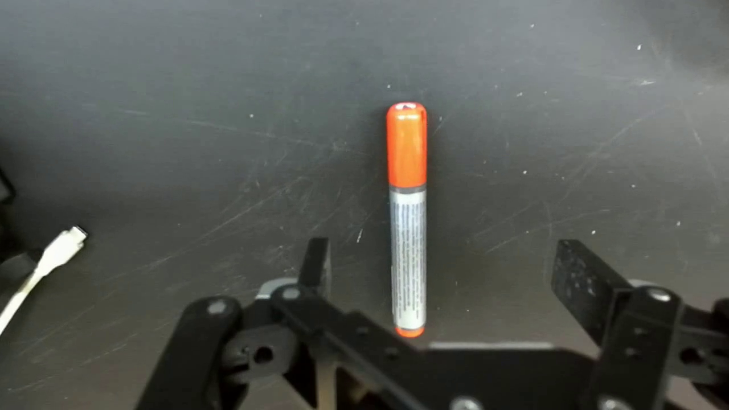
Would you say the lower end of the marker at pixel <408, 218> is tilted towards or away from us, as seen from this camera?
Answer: away from us
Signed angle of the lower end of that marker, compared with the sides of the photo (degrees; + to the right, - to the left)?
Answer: 1
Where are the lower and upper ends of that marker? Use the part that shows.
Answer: <409, 337> and <407, 102>
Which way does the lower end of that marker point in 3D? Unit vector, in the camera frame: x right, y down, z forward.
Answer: [0.06, 0.88, 0.46]
